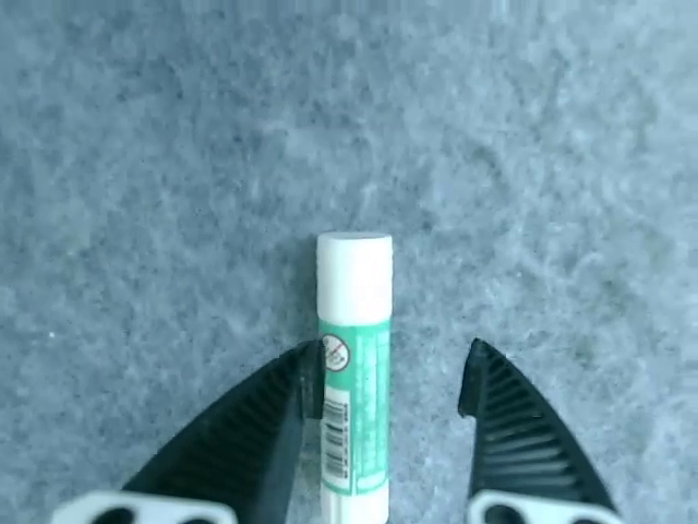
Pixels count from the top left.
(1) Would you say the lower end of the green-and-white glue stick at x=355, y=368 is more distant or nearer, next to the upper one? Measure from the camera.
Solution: more distant
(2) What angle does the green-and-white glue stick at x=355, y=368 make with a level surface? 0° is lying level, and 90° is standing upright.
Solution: 3°
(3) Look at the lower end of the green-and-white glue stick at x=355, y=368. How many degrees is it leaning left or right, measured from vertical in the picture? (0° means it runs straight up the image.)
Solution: 1° right
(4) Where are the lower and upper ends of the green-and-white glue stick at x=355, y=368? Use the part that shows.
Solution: x=357, y=523 and x=353, y=233
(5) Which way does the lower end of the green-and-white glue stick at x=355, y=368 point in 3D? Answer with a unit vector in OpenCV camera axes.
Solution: [0.02, 0.98, 0.21]
